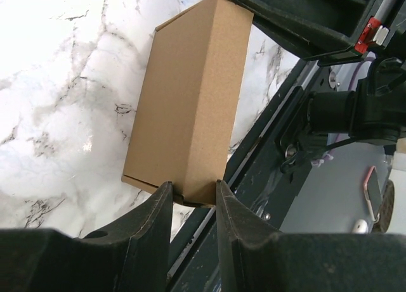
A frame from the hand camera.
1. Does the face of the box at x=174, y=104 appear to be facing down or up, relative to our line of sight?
Up
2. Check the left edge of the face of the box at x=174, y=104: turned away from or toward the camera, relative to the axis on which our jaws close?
Away
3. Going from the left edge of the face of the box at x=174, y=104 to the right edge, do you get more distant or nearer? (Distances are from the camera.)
Nearer
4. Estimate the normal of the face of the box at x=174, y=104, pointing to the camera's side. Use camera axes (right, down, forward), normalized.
[-0.76, -0.19, -0.63]
